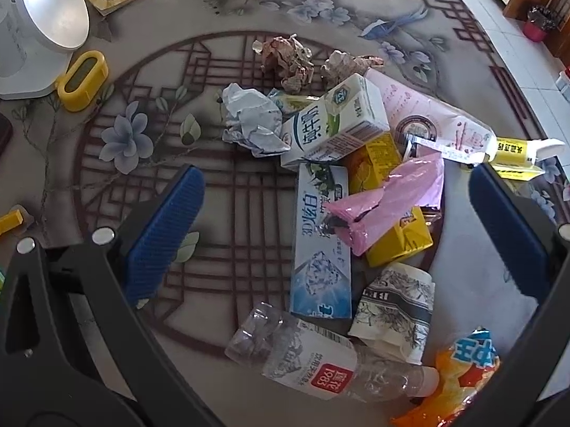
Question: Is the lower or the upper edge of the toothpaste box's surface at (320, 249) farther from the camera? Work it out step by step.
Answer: Normal (right, down, forward): x=0.08, y=-0.33, z=-0.94
Result: Upper.

